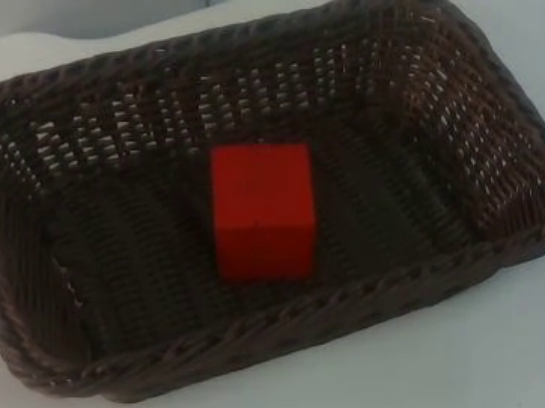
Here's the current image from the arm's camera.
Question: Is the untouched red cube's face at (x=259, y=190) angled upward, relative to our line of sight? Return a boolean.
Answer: true

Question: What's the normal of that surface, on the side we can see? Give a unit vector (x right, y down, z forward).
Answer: [0.00, -0.61, -0.79]

